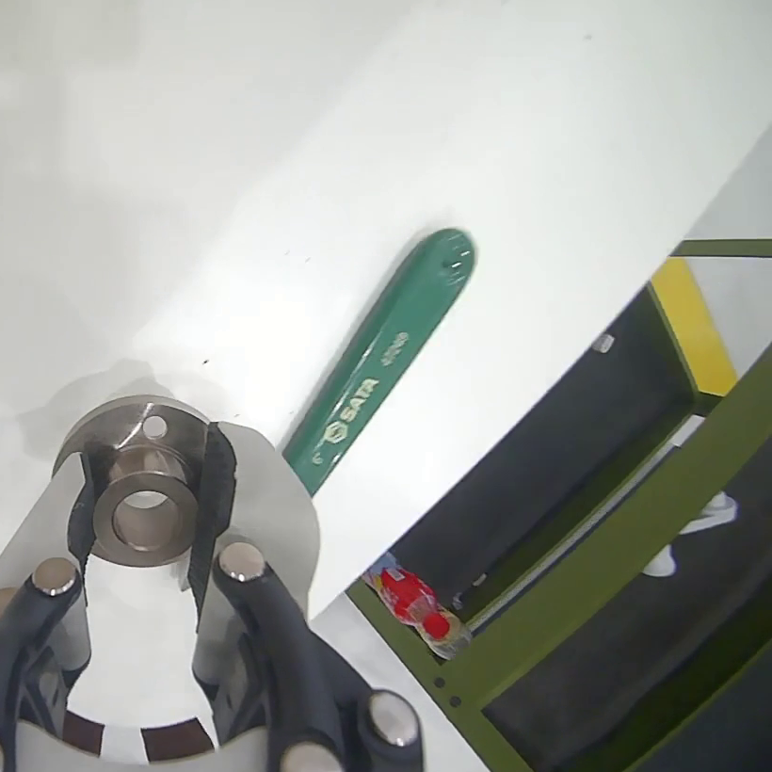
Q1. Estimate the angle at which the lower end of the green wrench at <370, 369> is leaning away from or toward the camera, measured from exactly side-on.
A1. 7° toward the camera.

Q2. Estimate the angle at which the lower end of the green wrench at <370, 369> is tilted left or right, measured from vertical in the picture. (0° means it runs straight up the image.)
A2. 33° left.

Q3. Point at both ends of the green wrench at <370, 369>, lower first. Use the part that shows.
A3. <293, 484> and <459, 229>

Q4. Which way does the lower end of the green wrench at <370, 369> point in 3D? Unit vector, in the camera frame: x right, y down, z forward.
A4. [-0.52, 0.85, -0.10]

